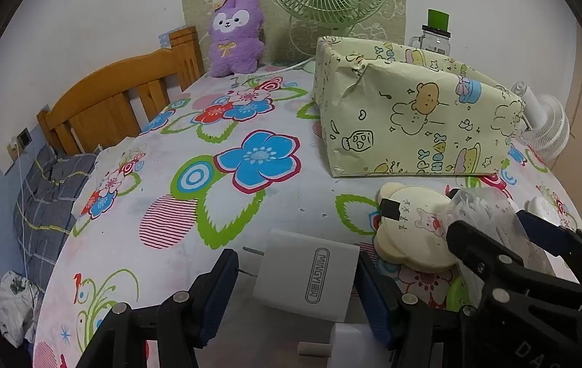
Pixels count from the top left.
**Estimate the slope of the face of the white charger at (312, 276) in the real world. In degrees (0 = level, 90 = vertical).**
21 degrees

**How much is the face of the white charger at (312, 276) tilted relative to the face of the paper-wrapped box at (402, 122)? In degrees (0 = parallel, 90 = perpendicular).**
72 degrees

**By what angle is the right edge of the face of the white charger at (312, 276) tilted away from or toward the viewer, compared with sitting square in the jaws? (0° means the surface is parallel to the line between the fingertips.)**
4 degrees toward

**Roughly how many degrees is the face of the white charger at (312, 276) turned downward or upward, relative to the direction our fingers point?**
38 degrees up

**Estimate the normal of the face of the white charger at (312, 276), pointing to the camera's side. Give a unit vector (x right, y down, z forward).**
(-0.06, -0.44, -0.90)

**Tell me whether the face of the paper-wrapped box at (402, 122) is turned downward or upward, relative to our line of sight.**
Down

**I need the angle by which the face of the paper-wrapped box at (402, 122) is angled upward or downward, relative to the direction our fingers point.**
34 degrees down

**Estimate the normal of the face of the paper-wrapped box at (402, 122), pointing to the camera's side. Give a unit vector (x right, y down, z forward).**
(-0.02, 0.72, -0.69)

